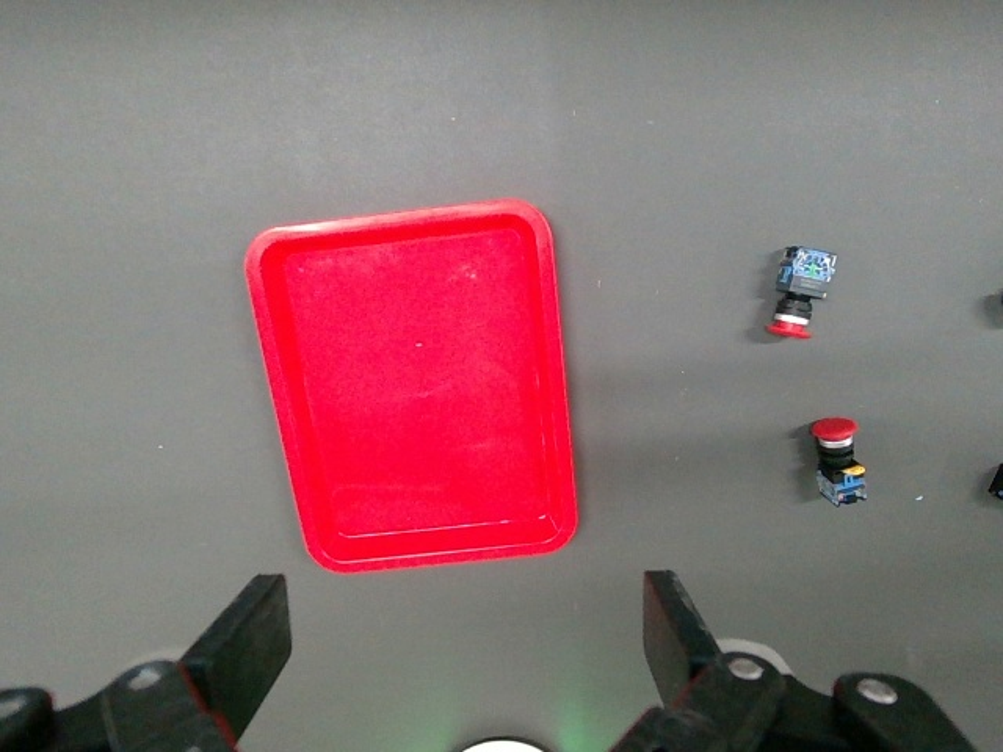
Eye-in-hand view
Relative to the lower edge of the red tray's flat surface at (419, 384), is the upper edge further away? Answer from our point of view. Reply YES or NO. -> NO
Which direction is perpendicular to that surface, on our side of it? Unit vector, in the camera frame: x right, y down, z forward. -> (-0.01, 0.25, -0.97)
